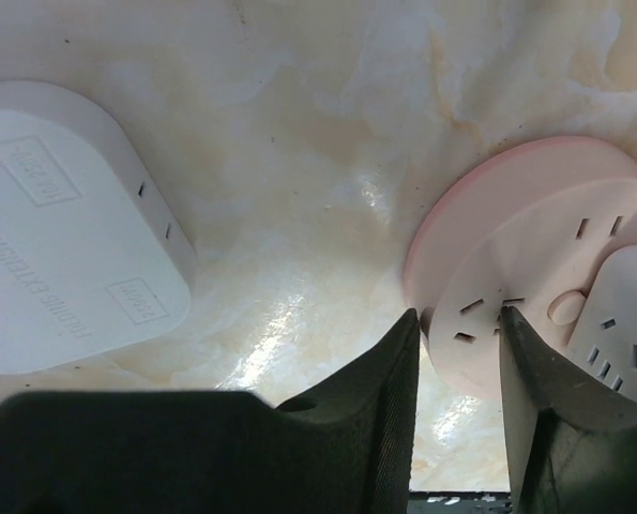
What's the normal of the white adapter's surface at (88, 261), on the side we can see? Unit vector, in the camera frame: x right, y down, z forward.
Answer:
(0.11, 0.61, -0.78)
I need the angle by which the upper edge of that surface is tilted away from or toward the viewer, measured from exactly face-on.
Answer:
toward the viewer by 39 degrees
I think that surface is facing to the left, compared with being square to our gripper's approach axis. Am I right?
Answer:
no
